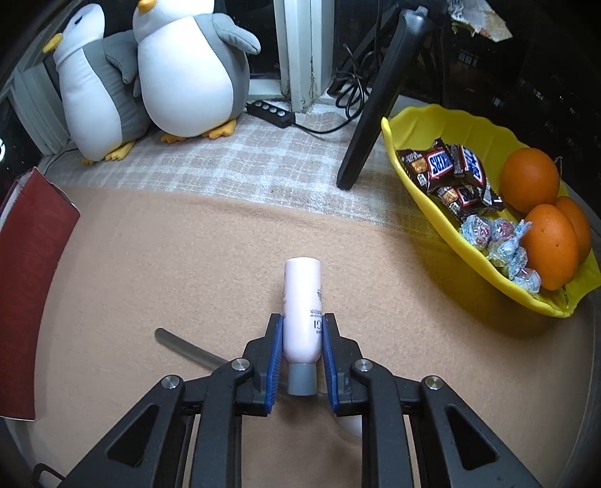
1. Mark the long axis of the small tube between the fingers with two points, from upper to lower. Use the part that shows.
<303, 257> and <301, 395>
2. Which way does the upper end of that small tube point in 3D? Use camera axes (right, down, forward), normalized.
(0.02, -0.92, 0.39)
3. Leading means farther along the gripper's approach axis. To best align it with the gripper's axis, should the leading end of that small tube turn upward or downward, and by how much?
turn it 56° down
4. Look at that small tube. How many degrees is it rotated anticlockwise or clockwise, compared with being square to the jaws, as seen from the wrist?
1° clockwise
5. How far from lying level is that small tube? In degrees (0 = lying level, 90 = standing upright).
6°
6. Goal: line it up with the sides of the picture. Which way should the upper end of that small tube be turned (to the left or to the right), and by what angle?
turn it 1° left
